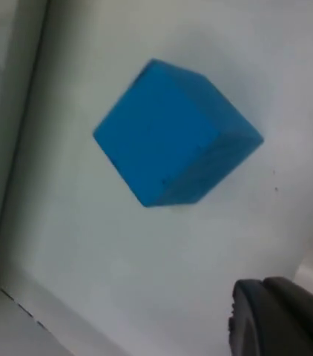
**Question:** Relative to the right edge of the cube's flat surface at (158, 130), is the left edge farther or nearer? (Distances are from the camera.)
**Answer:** farther

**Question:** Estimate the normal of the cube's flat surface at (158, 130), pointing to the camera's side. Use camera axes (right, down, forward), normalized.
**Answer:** (-0.52, 0.04, -0.85)

